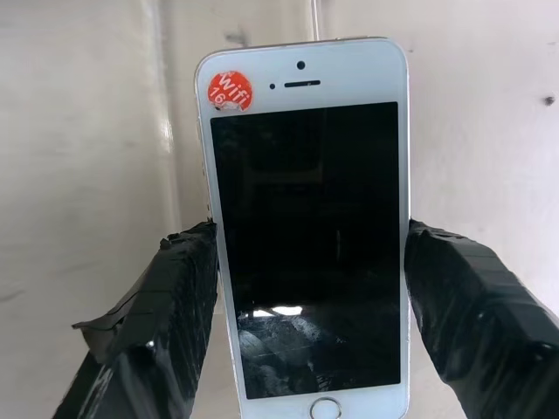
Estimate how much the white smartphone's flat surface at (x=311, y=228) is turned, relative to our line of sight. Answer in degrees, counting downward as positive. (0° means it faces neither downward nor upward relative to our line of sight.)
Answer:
11
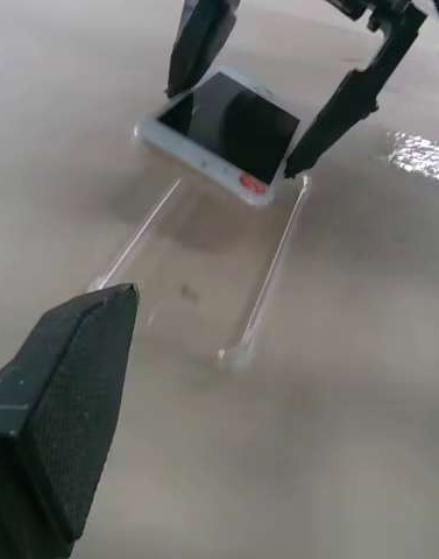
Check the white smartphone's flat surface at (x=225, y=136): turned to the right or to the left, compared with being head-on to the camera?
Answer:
to the right
